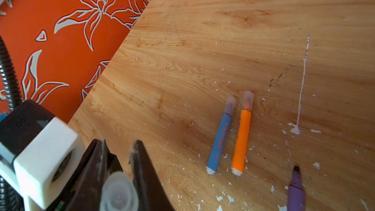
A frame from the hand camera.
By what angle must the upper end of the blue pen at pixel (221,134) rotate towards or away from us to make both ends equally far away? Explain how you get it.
Ends: upper (232,97); lower (209,174)
Axis, lower to upper (right, down, forward): (0.39, -0.88, 0.27)
Result: turn it towards us by 13 deg

